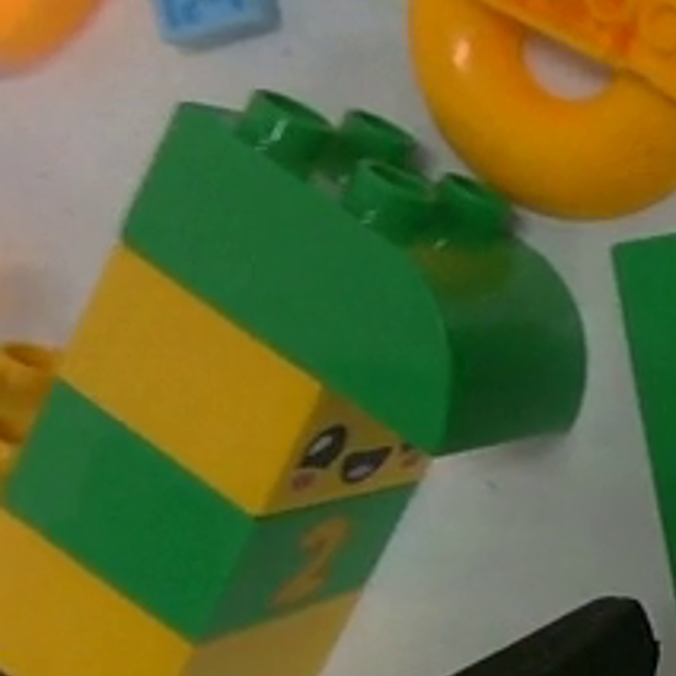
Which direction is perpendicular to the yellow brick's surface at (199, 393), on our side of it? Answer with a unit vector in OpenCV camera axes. x=-0.61, y=0.05, z=-0.79
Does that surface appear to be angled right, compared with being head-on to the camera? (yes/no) No
